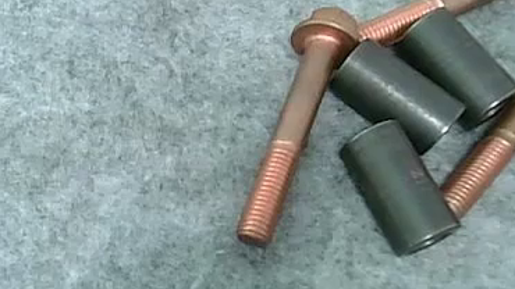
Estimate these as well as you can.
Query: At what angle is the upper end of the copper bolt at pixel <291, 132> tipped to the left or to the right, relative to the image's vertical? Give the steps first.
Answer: Ends: upper <337, 8>; lower <249, 244>
Result: right by 21 degrees
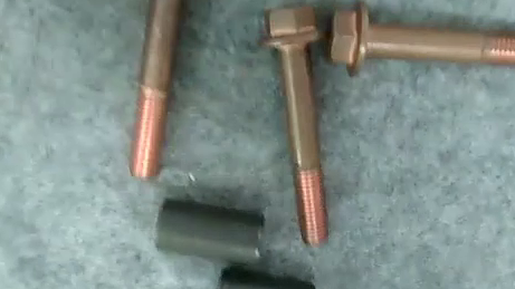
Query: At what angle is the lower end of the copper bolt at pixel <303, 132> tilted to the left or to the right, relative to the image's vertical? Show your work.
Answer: Ends: lower <315, 245>; upper <289, 7>
Result: right by 6 degrees
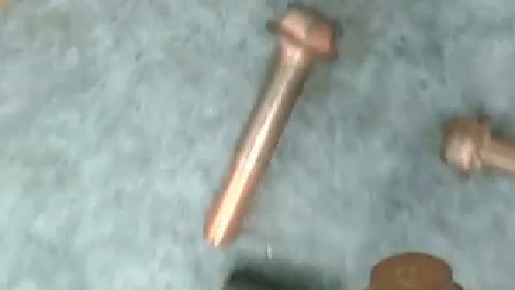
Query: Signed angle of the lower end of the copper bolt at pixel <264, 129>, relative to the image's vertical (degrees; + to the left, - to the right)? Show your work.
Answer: Ends: lower <212, 245>; upper <315, 13>
Result: 24
